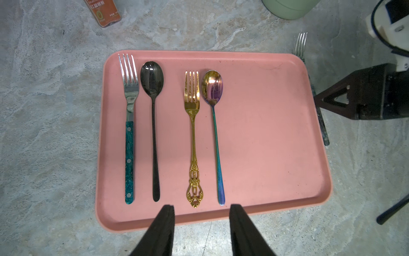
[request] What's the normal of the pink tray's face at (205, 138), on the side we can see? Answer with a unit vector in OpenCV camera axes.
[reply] (0.14, -0.21, -0.97)
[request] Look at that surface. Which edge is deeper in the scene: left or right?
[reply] the right edge
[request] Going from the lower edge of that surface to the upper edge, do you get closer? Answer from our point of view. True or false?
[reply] false
